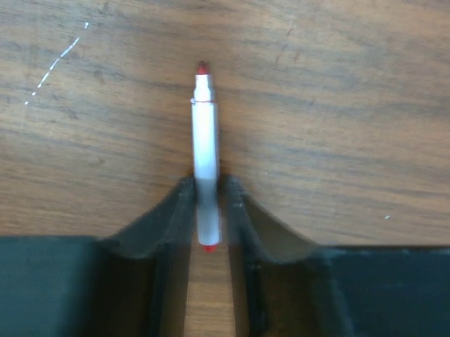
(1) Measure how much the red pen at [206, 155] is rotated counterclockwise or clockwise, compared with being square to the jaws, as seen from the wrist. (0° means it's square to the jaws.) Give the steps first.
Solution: Ends: upper [202, 62]; lower [209, 249]
Axis, lower to upper (right, down, forward): x=-0.02, y=-0.95, z=-0.31
Fingers: x=-0.02, y=-0.81, z=0.58
Result: 2° counterclockwise
